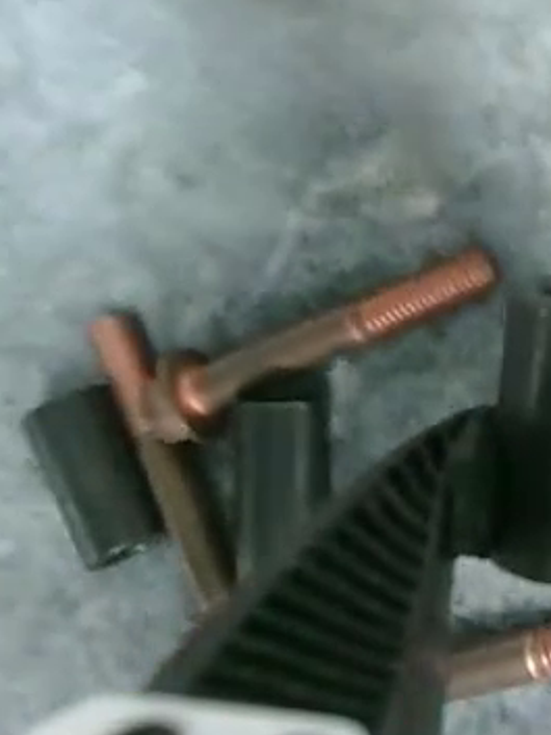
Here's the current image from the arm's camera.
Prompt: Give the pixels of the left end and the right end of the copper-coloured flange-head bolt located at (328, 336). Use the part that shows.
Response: (138, 411) and (496, 270)

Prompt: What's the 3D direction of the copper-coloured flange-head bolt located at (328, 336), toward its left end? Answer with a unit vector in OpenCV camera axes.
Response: [-0.84, 0.33, 0.43]

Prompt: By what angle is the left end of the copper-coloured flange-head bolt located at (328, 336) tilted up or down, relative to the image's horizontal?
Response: Down by 21°

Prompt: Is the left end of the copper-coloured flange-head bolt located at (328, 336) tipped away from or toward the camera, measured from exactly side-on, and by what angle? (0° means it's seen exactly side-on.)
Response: Away by 23°

